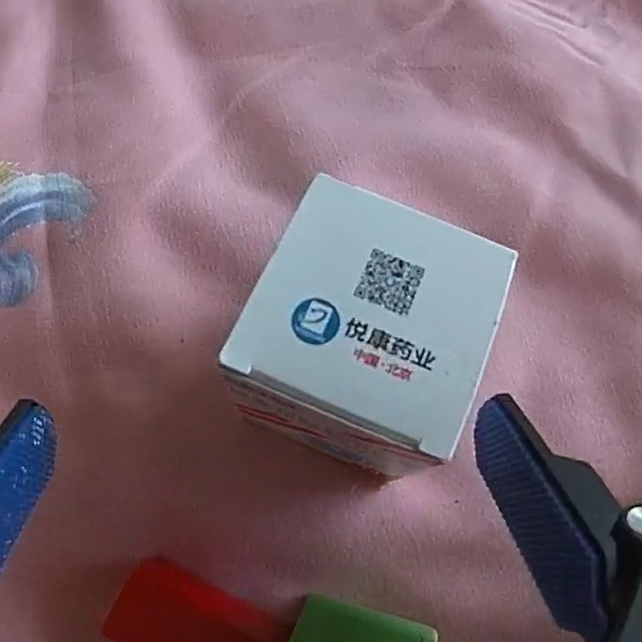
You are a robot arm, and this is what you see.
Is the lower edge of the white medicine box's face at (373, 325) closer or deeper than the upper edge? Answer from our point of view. Closer
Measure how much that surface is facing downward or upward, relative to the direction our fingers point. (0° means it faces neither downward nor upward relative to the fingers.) Up by 40°
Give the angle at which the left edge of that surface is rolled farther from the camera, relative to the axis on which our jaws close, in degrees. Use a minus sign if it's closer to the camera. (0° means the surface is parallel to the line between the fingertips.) 3
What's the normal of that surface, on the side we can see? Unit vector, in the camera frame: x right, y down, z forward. (0.05, -0.31, -0.95)
